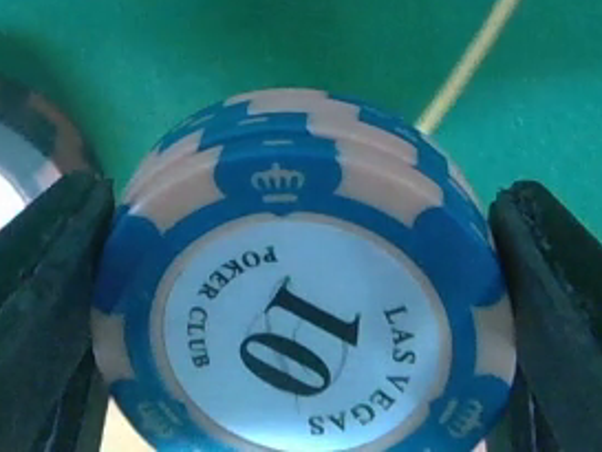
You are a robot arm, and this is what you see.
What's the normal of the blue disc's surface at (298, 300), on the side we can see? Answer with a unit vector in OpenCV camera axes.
(-0.10, 0.51, -0.86)
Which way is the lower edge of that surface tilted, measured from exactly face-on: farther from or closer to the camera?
Farther.
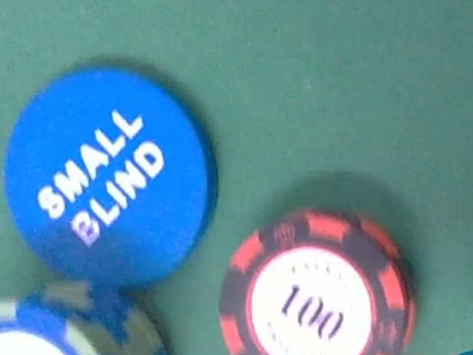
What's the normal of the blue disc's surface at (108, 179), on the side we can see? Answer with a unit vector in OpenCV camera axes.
(-0.49, 0.01, -0.87)
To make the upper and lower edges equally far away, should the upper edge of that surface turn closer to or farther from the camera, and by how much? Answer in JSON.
{"turn": "farther", "degrees": 1}
